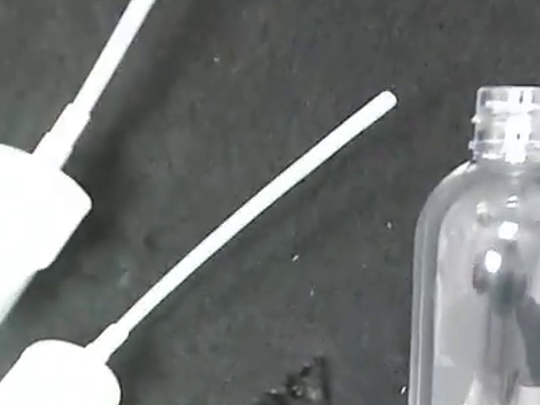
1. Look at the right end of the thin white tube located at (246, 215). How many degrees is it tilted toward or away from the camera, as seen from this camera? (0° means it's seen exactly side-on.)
toward by 11°
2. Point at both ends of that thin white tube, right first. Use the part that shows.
(390, 90) and (92, 348)
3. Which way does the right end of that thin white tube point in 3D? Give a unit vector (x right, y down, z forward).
x=0.75, y=-0.65, z=-0.13
